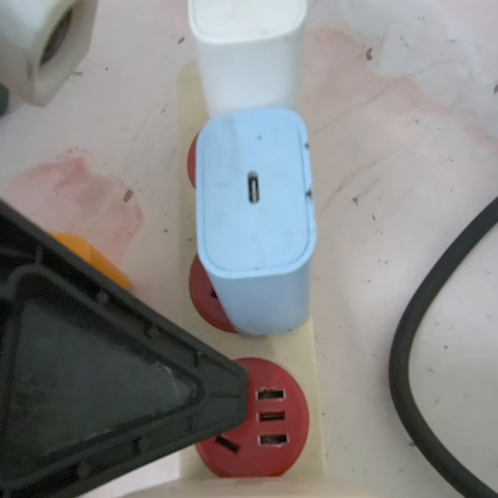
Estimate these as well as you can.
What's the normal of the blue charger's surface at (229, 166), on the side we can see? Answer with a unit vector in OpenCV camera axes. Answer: (-0.01, -0.54, -0.84)
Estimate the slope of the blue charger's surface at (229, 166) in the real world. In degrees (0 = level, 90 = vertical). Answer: 10°
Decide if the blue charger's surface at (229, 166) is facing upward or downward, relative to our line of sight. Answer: Upward
